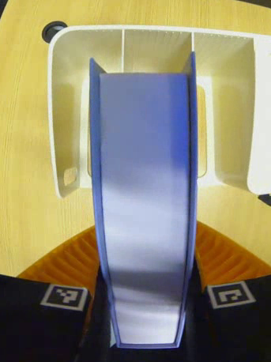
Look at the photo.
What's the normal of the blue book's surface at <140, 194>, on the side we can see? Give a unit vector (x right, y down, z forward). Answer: [-0.05, 0.20, -0.98]
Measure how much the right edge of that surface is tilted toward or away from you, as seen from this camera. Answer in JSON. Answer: {"direction": "toward", "degrees": 2}
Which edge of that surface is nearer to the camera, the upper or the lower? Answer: upper
